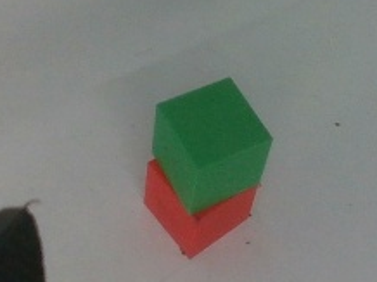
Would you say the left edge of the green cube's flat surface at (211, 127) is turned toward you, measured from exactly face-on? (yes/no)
Yes
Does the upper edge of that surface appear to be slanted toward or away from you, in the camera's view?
Away
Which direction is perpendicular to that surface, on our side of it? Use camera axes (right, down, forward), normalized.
x=0.11, y=-0.54, z=-0.84
